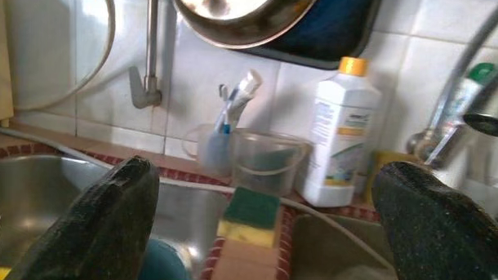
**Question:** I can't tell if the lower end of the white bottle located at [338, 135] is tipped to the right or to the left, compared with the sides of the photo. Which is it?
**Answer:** left

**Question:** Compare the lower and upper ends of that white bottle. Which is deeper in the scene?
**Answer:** lower

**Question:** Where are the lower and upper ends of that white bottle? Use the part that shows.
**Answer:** [321, 208] and [355, 58]

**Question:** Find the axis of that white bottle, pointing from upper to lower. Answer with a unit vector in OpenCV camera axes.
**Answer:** (-0.15, 0.96, 0.22)

